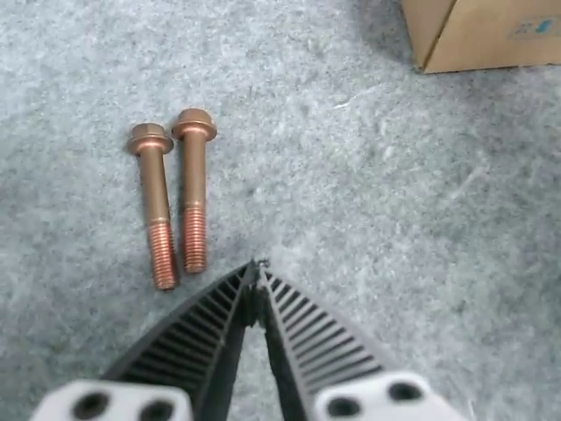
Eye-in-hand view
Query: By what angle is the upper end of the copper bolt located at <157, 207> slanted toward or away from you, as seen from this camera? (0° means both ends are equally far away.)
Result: Away from me by 21°.
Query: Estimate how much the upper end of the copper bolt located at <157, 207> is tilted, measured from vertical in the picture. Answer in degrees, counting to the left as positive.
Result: 6
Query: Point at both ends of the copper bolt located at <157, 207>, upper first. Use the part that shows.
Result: <147, 123> and <165, 289>
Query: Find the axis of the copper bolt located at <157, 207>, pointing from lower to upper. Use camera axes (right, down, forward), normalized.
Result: [-0.19, -0.94, 0.29]
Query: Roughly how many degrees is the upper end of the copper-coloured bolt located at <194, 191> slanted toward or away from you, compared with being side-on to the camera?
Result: Away from me by 20°.
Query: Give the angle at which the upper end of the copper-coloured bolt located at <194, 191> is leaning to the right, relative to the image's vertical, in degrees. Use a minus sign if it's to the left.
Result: 0
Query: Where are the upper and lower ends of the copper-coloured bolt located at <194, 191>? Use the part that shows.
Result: <194, 109> and <194, 272>
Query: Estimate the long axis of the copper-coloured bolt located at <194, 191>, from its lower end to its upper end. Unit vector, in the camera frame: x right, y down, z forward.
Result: [-0.06, -0.96, 0.28]
